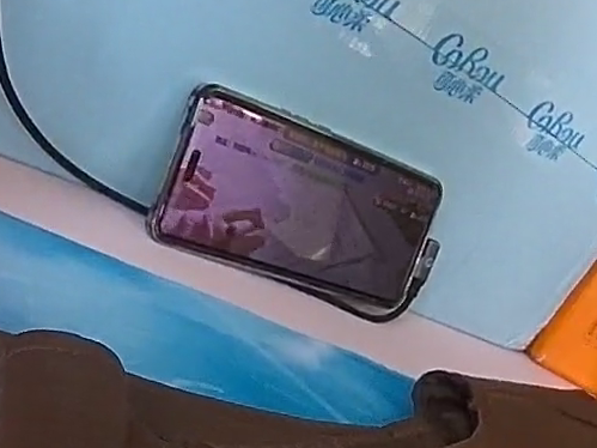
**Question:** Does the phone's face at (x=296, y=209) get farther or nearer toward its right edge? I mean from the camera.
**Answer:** Farther.

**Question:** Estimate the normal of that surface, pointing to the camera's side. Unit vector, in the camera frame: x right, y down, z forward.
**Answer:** [0.56, 0.25, -0.79]

